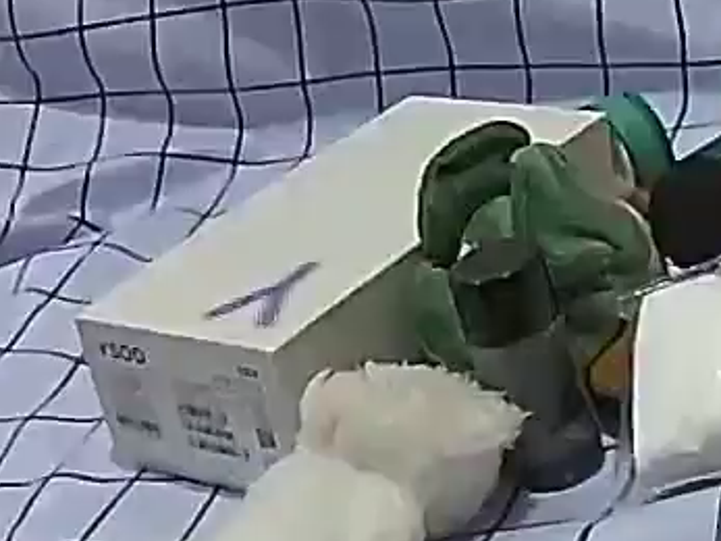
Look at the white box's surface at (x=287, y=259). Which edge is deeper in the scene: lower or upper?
Upper
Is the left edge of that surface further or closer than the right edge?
Further
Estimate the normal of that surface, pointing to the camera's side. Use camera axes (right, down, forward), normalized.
x=-0.21, y=-0.89, z=-0.41
